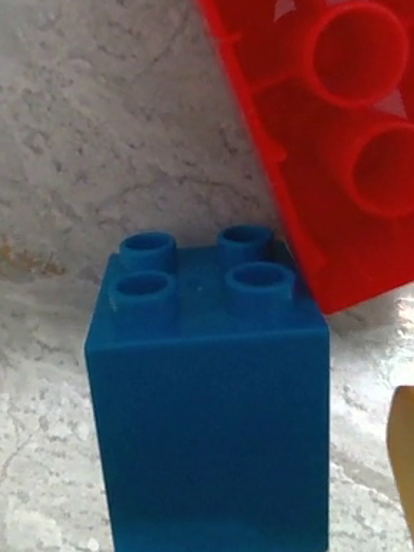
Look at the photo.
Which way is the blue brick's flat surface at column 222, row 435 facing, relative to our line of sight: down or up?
Down
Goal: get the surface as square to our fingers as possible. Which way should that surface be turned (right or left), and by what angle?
Turn it 3° left
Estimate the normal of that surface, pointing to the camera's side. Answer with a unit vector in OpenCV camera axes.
[0.08, 0.41, -0.91]
